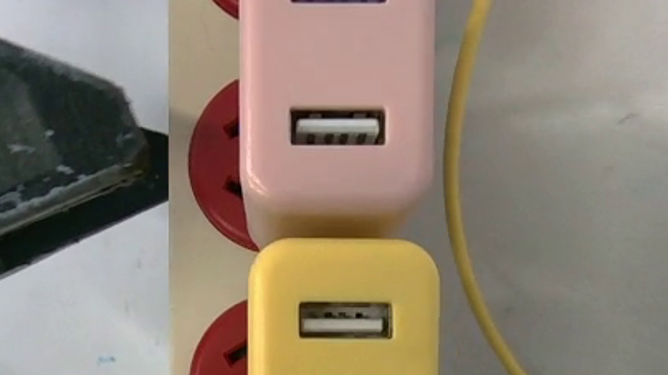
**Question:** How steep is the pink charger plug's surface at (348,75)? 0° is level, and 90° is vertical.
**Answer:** 45 deg

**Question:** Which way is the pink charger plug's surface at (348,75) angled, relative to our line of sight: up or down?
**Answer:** up

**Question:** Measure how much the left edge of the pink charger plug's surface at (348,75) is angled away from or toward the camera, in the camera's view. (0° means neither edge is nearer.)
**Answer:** toward by 5 deg

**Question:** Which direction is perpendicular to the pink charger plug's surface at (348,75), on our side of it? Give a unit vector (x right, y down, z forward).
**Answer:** x=0.07, y=-0.28, z=-0.96

